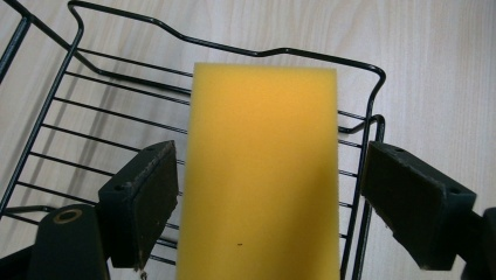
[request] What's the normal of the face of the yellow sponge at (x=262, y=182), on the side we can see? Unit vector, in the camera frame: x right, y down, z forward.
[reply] [0.01, -0.20, -0.98]
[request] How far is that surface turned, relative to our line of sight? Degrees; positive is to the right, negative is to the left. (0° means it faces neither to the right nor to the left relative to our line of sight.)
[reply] 4
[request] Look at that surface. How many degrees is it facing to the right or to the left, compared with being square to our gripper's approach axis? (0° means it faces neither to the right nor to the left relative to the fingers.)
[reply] 0°.
